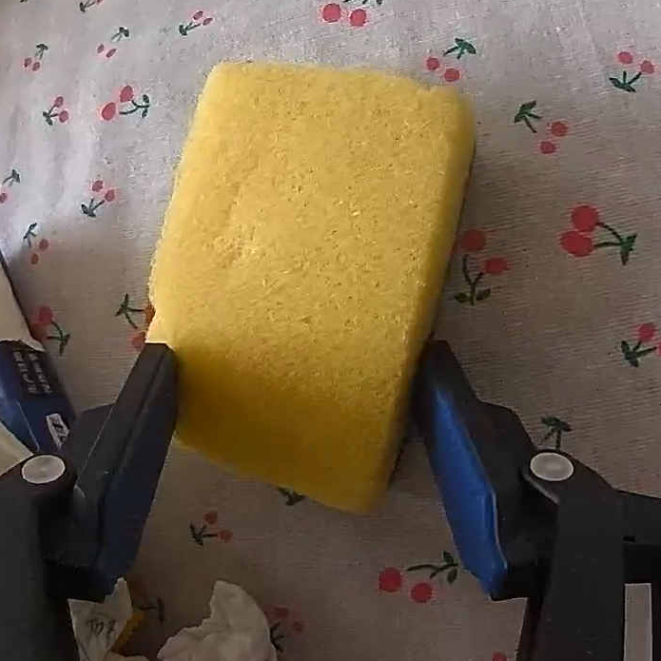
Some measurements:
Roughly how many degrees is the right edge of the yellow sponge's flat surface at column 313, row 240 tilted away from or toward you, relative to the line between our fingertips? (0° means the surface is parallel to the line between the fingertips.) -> 19° toward
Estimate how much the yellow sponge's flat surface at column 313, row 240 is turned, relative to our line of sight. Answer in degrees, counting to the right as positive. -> -18
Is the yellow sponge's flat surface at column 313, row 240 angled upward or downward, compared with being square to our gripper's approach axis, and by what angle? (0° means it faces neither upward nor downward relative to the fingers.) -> 28° up
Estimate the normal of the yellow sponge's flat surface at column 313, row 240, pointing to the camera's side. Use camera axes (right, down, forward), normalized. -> [-0.28, -0.02, -0.96]
